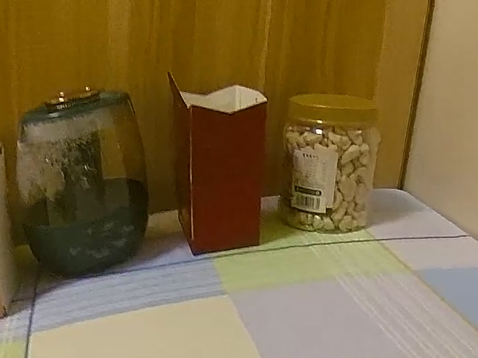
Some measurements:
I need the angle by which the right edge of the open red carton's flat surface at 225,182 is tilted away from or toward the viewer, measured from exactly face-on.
12 degrees away from the viewer

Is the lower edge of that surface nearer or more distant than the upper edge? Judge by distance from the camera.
more distant

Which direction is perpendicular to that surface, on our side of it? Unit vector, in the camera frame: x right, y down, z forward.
(0.23, 0.28, -0.93)

